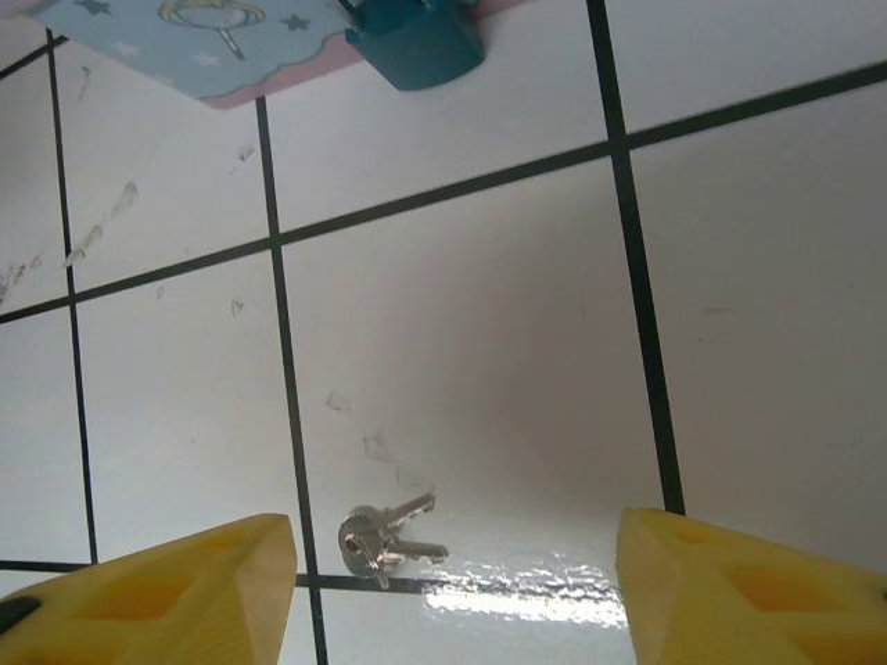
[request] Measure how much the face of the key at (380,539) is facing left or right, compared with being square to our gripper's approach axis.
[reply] Left by 27 degrees
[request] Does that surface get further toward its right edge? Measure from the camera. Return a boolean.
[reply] False
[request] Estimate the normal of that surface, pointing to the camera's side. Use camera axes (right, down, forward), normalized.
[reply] [-0.42, -0.03, -0.91]
